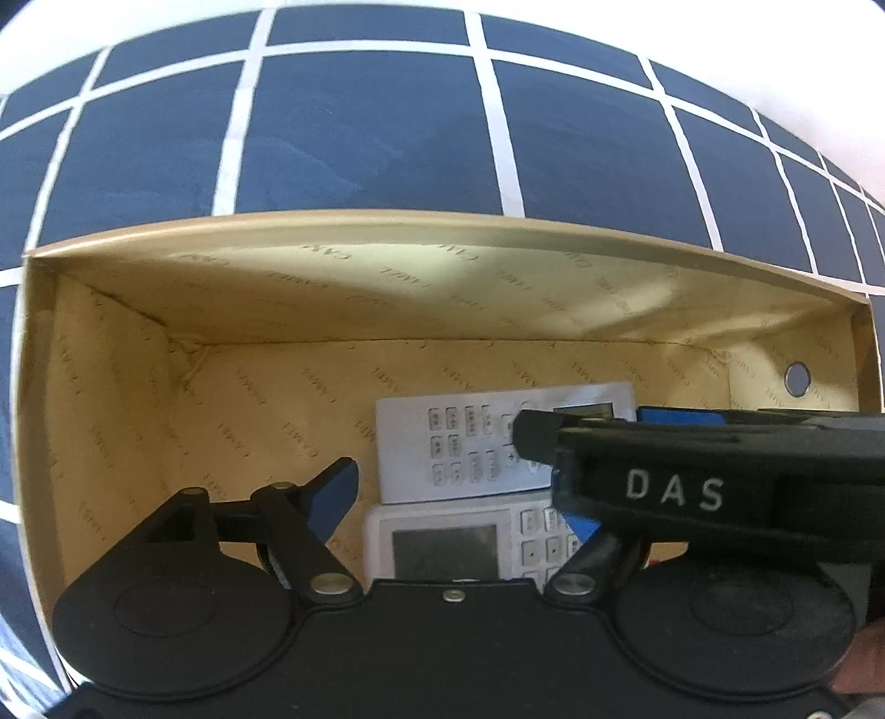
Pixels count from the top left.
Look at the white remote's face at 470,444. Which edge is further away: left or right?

the right edge

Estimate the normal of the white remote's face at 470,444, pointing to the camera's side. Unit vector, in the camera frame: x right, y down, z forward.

x=0.14, y=-0.22, z=-0.97

